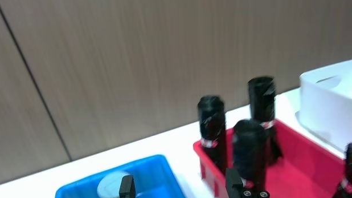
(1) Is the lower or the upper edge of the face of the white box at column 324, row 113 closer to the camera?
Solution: the upper edge
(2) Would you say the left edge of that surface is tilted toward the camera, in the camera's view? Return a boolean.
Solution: false
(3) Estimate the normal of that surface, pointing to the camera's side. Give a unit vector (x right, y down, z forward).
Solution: (-0.92, 0.33, -0.21)
